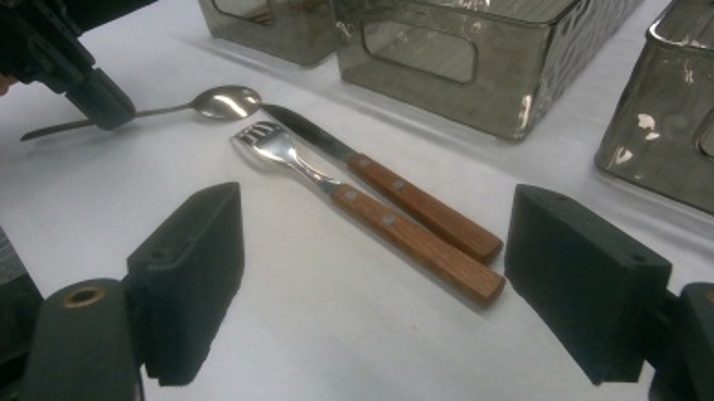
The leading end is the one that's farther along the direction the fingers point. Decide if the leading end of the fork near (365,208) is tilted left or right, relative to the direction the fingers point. Left
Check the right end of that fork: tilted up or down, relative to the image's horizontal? Down
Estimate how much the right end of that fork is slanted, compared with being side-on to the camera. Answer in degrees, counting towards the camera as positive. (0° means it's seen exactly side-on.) 35
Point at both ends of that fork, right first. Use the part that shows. (496,297) and (243,125)
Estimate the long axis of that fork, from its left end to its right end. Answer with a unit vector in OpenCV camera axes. (0.70, 0.47, -0.53)
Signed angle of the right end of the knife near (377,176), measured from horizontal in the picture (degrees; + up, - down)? -34
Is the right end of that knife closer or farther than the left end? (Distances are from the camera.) Closer
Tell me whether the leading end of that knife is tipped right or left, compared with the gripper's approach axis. Left
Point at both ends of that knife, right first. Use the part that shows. (496,255) and (263,101)
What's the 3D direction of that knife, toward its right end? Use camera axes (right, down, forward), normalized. (0.65, 0.49, -0.57)
